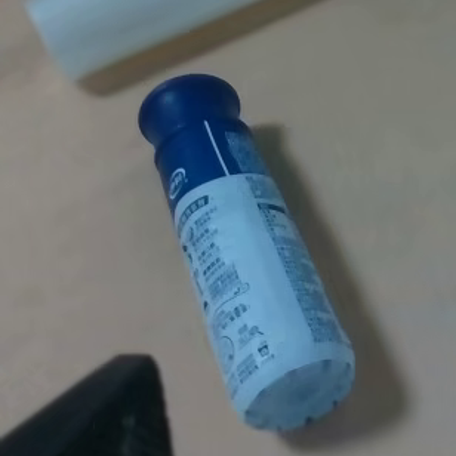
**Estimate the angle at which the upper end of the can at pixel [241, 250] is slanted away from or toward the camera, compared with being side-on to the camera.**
Away by 39°

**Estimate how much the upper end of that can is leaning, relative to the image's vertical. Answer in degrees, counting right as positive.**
-21

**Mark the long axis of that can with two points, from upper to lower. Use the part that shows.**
[175, 77] and [305, 423]

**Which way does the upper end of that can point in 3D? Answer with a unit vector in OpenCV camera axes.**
[-0.27, -0.73, 0.63]

